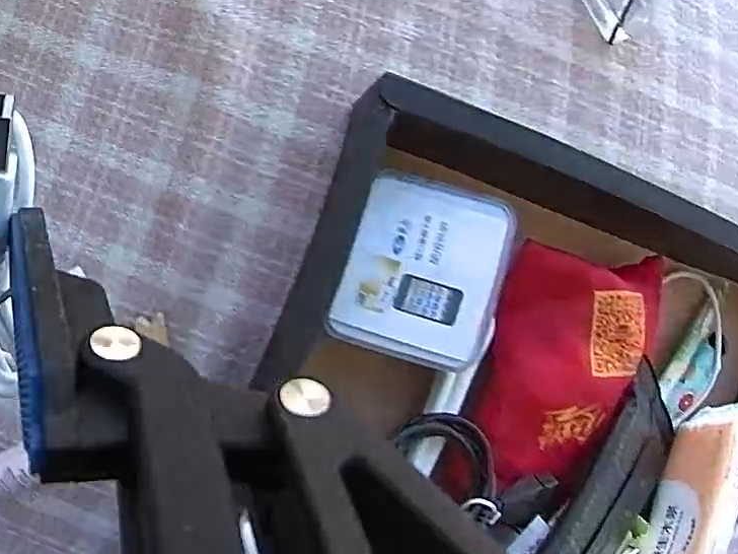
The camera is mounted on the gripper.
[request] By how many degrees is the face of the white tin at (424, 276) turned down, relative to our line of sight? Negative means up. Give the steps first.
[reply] Normal (right, down, forward): x=0.11, y=-0.10, z=-0.99
Result: -6
